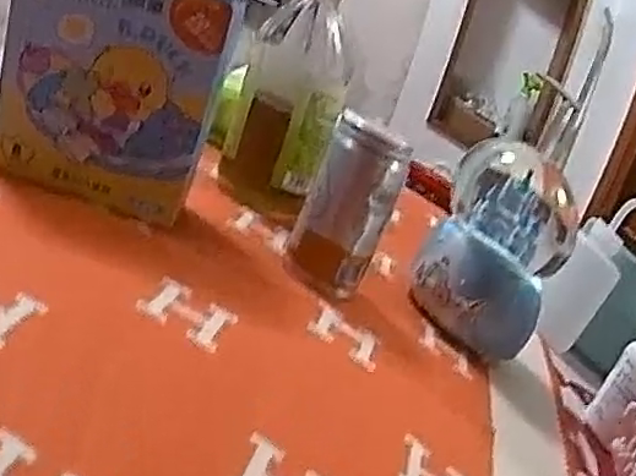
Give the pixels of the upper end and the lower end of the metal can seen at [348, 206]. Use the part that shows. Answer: [375, 122] and [317, 290]
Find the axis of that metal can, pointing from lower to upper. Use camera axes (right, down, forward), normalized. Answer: [0.37, -0.89, -0.25]
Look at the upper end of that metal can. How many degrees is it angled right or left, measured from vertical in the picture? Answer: right by 19°
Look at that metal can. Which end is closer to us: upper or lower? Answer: upper
